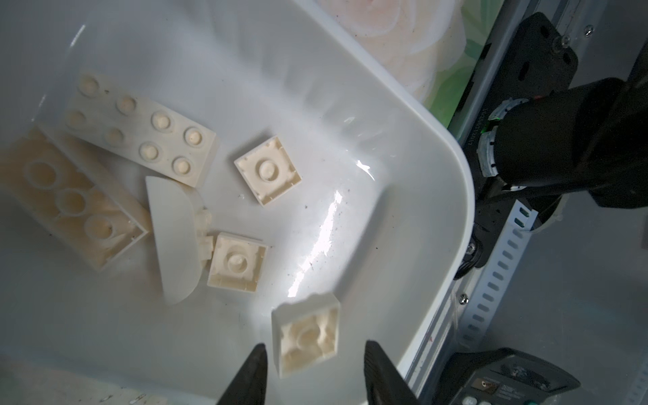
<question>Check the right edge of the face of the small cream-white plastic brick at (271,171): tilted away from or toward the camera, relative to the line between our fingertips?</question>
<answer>away from the camera</answer>
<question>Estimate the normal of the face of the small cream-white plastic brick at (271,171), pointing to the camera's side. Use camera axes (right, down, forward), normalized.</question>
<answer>(0.27, 0.13, -0.95)</answer>
